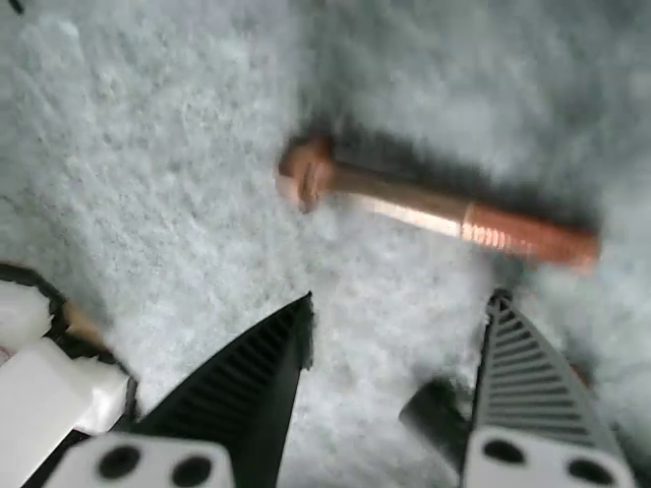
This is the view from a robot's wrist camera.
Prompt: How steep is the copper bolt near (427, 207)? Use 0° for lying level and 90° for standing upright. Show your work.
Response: Ends: right (596, 262); left (281, 158)
Axis, left to right (right, down, forward): (0.90, 0.34, -0.28)
Up: (-0.37, 0.55, -0.75)
Result: 4 degrees

